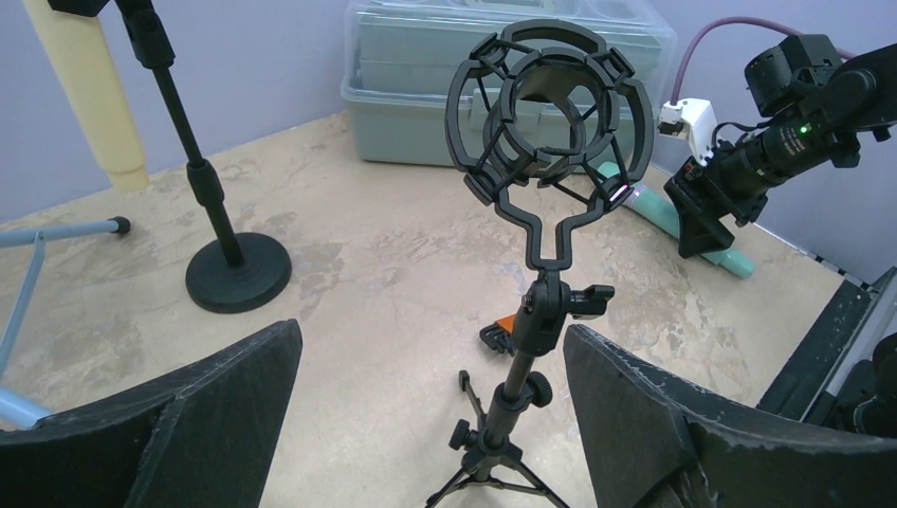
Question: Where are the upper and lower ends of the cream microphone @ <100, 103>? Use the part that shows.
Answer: <57, 0> and <135, 190>

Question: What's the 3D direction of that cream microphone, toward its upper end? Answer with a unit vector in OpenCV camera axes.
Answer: [0.13, -0.73, -0.67]

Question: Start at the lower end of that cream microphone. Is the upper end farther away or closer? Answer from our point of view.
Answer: Closer

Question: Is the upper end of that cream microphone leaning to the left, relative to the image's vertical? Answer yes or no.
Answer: Yes

